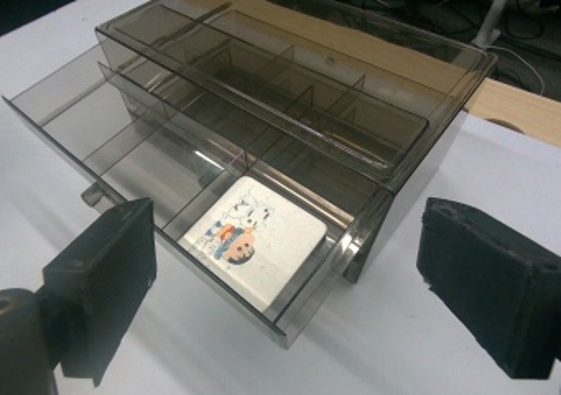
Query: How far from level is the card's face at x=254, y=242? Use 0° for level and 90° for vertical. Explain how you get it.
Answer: Normal (right, down, forward): x=-0.03, y=-0.53, z=-0.84
Up: x=-0.01, y=-0.58, z=-0.81
Result: 3°.
